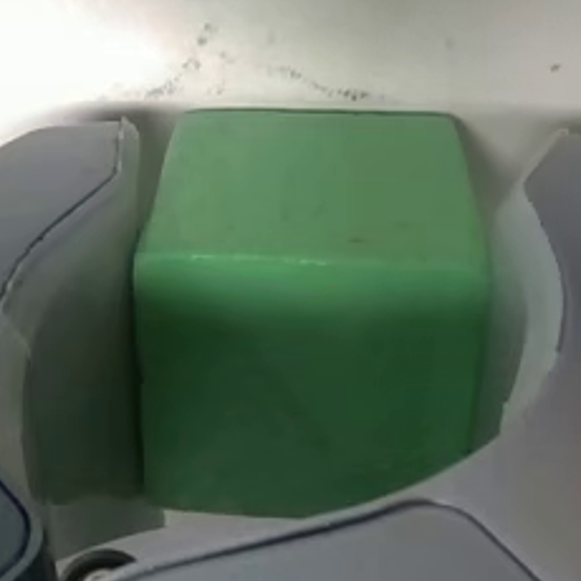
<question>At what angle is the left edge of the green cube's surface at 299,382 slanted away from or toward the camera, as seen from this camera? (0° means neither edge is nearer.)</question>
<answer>2 degrees away</answer>
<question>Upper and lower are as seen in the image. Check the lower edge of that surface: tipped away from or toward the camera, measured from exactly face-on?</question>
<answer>Away</answer>
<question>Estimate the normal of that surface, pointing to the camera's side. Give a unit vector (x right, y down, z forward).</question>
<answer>(-0.03, 0.47, -0.88)</answer>
